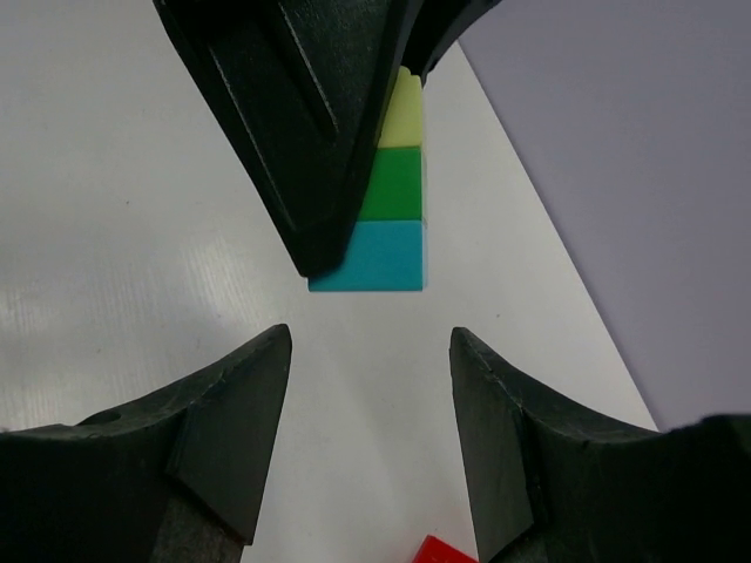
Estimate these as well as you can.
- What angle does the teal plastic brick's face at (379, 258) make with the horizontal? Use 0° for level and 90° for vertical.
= 37°
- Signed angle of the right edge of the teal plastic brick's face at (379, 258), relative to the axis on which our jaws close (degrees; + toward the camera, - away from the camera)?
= 2
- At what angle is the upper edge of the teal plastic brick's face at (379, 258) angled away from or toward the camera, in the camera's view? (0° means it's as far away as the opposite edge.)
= 3° toward the camera
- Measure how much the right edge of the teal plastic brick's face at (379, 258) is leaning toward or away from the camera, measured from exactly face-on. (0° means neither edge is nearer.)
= 3° toward the camera
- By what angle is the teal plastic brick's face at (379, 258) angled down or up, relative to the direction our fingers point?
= 44° up
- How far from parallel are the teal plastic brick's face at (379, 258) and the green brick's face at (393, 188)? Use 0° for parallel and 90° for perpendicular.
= 0°
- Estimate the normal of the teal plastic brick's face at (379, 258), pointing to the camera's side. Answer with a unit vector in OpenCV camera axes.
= (-0.07, 0.11, -0.99)
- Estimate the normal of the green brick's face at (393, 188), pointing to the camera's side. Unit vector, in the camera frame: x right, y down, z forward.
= (-0.06, 0.10, -0.99)
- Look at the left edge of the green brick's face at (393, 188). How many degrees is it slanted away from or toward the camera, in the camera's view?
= 1° away from the camera
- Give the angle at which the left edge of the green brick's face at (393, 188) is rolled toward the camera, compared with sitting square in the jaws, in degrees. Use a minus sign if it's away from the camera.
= -2
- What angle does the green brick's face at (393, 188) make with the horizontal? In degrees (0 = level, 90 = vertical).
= 37°
